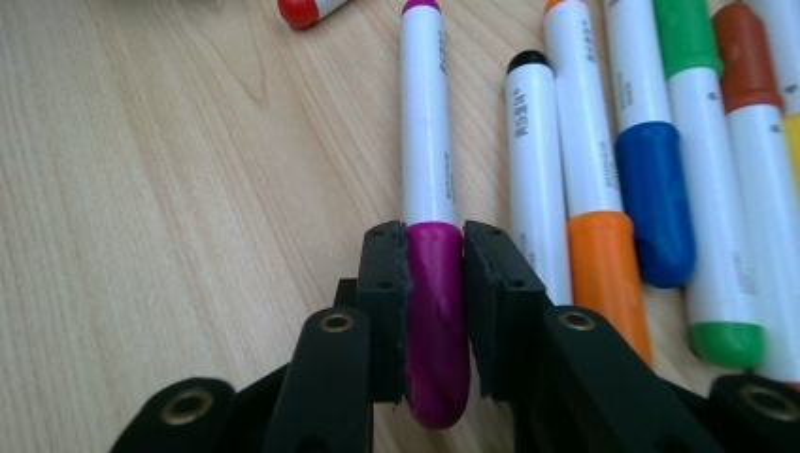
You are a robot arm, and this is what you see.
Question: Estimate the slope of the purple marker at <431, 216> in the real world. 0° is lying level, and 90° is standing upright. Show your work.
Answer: Ends: lower <445, 427>; upper <416, 0>
Axis, upper to lower (right, down, forward): [0.03, 0.91, -0.42]
Up: [0.01, -0.38, -0.93]
Result: 3°.

